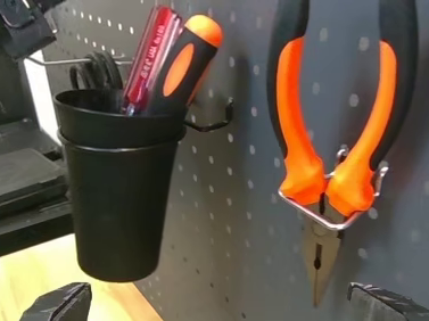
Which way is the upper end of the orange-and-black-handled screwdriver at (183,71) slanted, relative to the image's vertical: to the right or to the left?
Right
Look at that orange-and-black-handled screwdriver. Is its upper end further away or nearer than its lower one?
Nearer
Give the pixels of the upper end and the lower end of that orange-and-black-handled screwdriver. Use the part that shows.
(210,18) and (158,119)
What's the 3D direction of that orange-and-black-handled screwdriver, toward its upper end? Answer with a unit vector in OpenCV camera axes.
x=0.50, y=-0.83, z=-0.26
